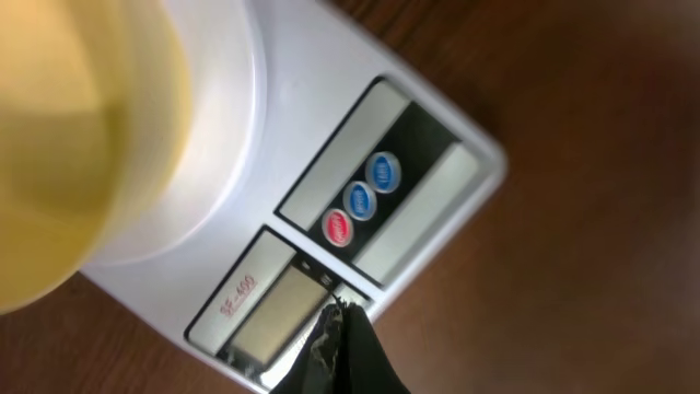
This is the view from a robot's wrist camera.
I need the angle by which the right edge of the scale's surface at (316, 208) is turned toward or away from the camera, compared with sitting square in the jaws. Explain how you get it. Normal (right, down, forward): [-0.03, 0.25, -0.97]
Line between the fingertips: [1.00, 0.01, 0.00]
Result: 1 degree toward the camera
